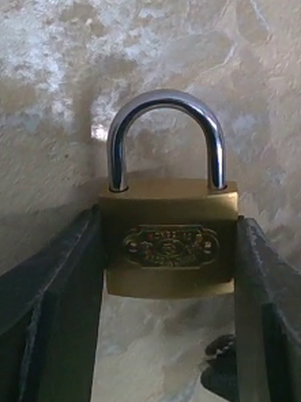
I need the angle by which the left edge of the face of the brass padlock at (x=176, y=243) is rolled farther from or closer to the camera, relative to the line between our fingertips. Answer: farther by 2°
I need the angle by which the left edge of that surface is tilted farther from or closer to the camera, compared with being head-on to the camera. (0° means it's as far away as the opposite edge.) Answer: farther by 4°
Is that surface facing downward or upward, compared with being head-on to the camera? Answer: down
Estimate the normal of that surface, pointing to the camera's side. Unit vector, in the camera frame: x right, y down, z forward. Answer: x=-0.10, y=0.46, z=-0.88
